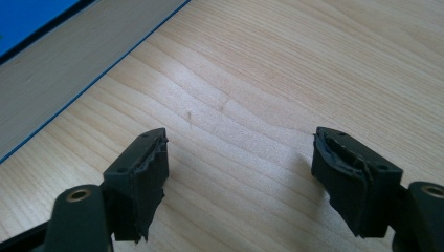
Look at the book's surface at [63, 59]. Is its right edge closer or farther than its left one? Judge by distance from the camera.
farther
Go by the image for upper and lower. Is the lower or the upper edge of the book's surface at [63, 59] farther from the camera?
lower
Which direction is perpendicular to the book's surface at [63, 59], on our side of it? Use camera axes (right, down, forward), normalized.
[0.83, 0.49, -0.26]
